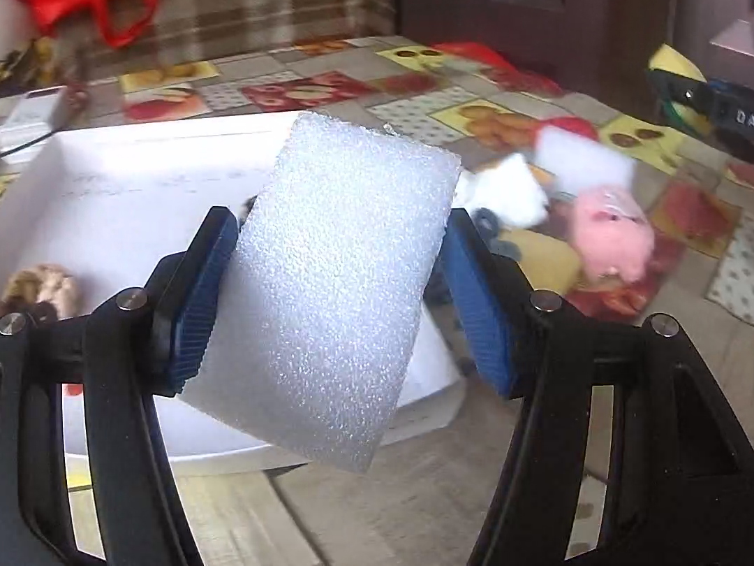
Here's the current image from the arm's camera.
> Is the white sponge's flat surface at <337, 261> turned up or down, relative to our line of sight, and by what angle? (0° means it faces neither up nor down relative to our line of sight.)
13 degrees up
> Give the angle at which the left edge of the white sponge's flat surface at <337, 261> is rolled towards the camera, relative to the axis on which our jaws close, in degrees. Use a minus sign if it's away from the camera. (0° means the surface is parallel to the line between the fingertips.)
-1
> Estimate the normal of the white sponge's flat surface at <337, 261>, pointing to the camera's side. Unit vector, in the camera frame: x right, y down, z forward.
(0.09, -0.17, -0.98)
